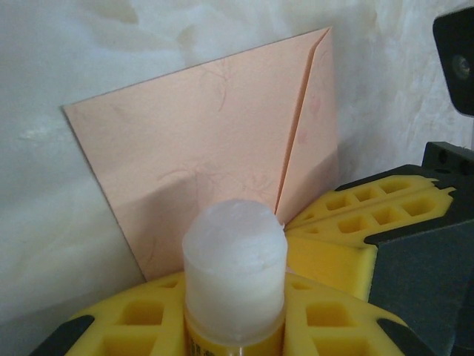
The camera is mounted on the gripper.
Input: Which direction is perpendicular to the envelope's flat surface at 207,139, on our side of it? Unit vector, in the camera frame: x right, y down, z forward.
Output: x=0.69, y=0.11, z=-0.72
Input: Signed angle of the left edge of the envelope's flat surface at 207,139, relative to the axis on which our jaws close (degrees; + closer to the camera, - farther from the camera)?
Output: 43
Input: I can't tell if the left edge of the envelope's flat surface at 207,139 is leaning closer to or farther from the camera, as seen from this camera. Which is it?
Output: Closer to the camera
